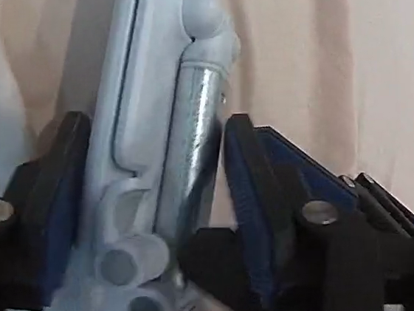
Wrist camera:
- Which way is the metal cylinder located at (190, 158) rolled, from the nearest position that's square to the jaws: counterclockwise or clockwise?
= Clockwise
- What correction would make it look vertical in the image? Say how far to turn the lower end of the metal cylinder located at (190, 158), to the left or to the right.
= Turn it to the right by 11°
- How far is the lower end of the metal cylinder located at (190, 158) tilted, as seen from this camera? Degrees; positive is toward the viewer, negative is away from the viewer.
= -1
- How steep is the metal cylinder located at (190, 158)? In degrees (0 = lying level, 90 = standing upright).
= 3°
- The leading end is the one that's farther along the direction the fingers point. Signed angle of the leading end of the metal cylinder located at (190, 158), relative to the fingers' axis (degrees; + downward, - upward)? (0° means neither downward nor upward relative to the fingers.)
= -56
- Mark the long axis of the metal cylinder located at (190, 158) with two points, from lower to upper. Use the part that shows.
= (171, 251) and (208, 64)
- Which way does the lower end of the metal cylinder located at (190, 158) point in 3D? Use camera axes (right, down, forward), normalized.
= [-0.18, 0.98, 0.00]
